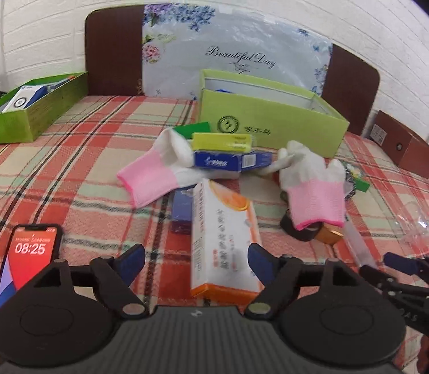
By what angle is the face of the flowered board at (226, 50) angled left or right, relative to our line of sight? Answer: 6° right
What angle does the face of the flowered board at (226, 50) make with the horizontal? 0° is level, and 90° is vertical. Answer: 88°
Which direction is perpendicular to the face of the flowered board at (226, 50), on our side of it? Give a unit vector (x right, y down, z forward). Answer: (0.03, 0.64, -0.76)
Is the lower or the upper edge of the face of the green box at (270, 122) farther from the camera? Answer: the lower edge
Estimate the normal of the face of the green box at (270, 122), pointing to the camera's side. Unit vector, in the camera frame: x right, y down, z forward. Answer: (0.04, 0.70, -0.71)
